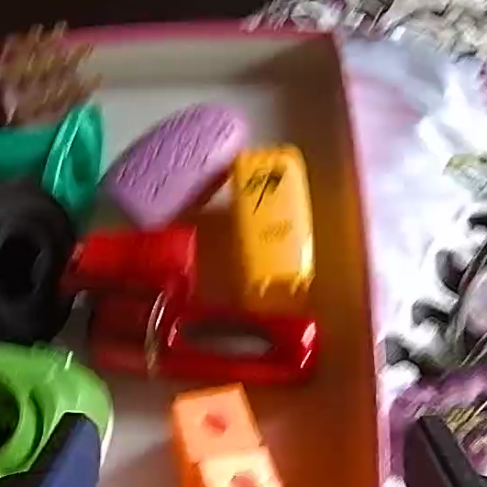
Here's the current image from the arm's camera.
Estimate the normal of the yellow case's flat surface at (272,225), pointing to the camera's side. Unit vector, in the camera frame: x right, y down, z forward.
(-0.02, -0.62, -0.78)
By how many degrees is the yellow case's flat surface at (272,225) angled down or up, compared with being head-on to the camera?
40° up
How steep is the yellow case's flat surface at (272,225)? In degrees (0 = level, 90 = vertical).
4°
